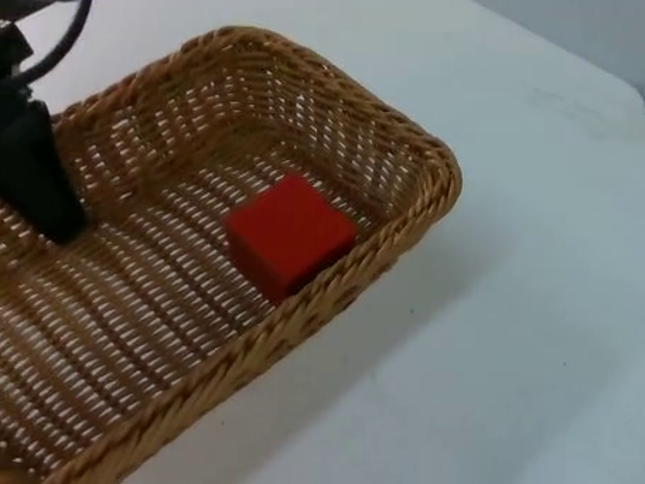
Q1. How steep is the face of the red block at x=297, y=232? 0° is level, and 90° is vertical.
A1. 4°

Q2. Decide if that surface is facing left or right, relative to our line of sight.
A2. Left

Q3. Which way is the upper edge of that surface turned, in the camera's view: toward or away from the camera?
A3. Away from the camera

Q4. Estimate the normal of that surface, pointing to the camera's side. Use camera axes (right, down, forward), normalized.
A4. x=-0.16, y=-0.64, z=-0.75

